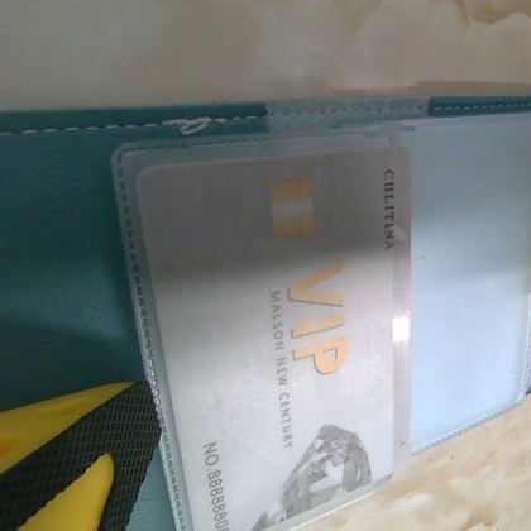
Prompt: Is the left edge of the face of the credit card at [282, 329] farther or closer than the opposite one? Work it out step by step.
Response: Normal (right, down, forward): x=0.33, y=0.30, z=-0.89
Result: closer

